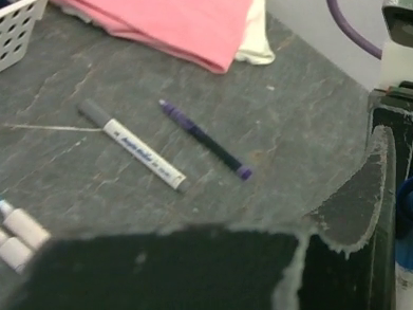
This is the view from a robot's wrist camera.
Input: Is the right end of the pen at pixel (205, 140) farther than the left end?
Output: no
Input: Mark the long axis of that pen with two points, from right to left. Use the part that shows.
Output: (249, 176) and (159, 101)
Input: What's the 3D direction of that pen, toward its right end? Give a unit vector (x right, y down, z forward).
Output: (0.70, 0.65, -0.31)
